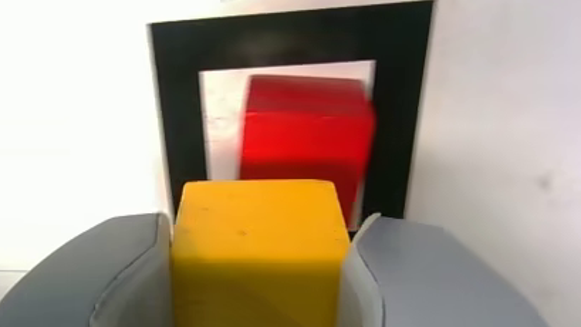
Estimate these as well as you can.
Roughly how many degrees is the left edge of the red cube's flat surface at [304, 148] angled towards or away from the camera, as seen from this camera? 3° towards the camera
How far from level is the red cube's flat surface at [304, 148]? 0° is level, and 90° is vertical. 2°
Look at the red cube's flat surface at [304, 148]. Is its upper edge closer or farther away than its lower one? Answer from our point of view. closer
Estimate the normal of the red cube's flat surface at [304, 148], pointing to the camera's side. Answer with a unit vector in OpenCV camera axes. [0.03, 0.39, -0.92]
